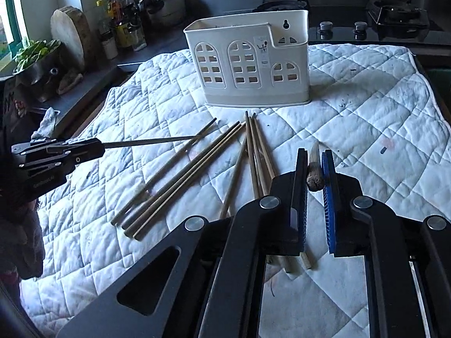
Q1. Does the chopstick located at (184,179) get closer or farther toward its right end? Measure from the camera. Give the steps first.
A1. Ends: right (242,125); left (130,234)
Axis, left to right (right, down, forward): [0.66, -0.68, 0.33]
Result: Farther

